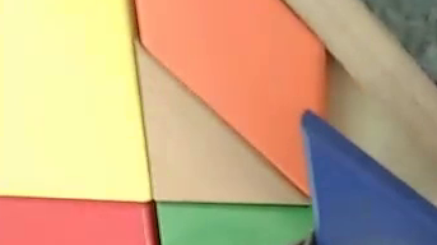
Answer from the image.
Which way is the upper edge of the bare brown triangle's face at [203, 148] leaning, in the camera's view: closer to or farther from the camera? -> Closer
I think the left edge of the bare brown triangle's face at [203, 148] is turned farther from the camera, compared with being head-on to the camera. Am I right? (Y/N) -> Y
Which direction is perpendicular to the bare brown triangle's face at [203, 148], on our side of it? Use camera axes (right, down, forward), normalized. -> (-0.26, 0.38, -0.89)
